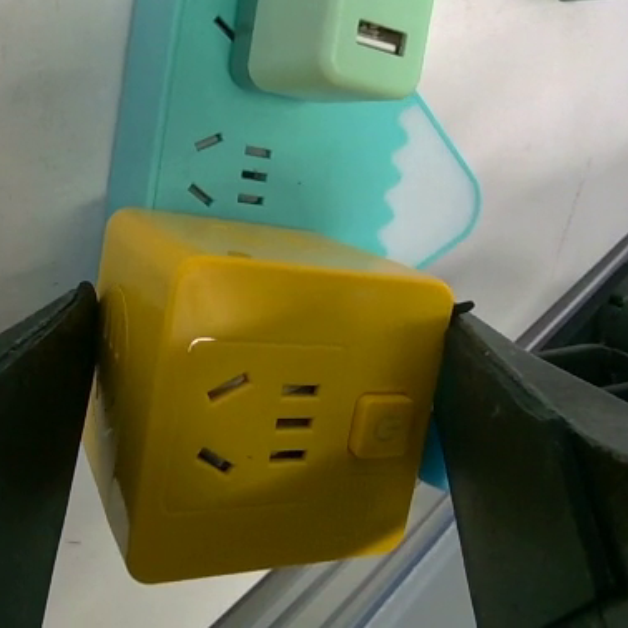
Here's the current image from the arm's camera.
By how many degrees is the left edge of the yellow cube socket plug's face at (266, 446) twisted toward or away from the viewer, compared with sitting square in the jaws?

26° toward the viewer.

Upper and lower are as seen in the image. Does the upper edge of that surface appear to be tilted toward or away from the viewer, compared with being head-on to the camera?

Toward the viewer.

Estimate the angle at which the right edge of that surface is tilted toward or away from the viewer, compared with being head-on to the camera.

26° away from the viewer.

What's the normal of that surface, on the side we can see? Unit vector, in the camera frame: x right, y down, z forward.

(0.46, 0.27, -0.85)

